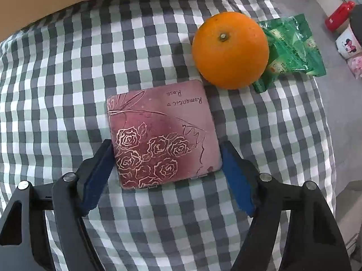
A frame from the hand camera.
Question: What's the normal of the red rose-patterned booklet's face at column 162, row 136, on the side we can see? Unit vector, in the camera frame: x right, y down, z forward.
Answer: (0.10, -0.05, -0.99)

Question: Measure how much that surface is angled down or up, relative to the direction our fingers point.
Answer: 31 degrees up

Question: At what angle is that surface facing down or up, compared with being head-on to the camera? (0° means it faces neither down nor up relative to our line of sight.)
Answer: 3 degrees up

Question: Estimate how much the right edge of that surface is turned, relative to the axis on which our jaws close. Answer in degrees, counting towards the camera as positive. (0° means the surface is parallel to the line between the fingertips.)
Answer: -1

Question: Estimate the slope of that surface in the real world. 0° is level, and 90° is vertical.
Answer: 1 degree

